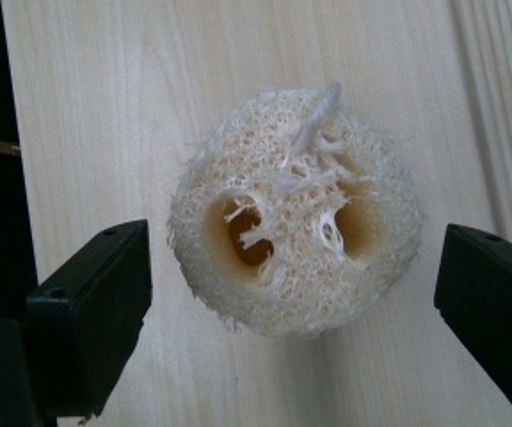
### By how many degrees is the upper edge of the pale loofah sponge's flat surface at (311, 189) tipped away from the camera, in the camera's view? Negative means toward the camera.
-6

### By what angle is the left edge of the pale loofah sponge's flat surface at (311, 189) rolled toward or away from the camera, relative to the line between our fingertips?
away by 6°

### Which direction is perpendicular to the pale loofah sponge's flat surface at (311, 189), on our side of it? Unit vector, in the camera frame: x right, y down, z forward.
(-0.09, 0.16, -0.98)

